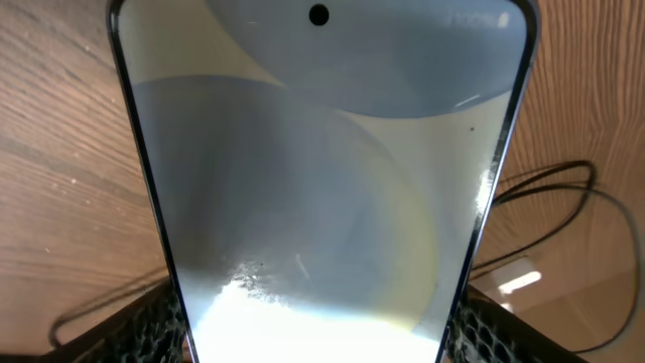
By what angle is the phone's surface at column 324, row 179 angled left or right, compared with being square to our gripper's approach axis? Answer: left by 1 degree
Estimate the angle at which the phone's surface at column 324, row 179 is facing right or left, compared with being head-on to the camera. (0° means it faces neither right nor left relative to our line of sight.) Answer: left by 2 degrees
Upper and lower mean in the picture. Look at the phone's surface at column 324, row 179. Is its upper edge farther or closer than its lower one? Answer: closer
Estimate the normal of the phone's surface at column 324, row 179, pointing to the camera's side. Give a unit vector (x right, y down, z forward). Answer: (-0.03, 0.42, -0.91)
